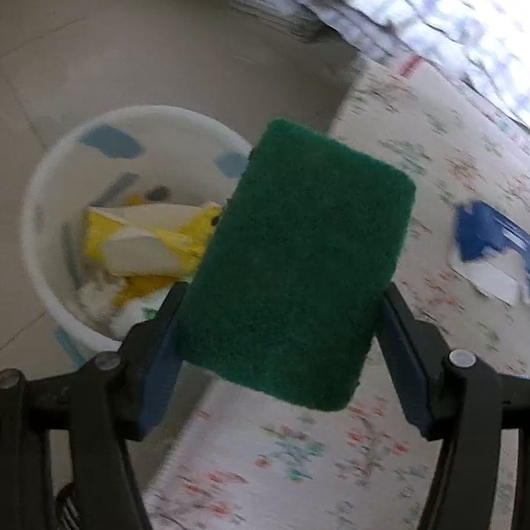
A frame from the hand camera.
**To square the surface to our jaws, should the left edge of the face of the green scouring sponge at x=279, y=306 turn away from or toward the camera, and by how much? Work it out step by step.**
Normal (right, down, forward): [0.06, -0.09, -0.99]
Line between the fingertips: [1.00, 0.01, -0.04]
Result: Turn it 6° away from the camera.

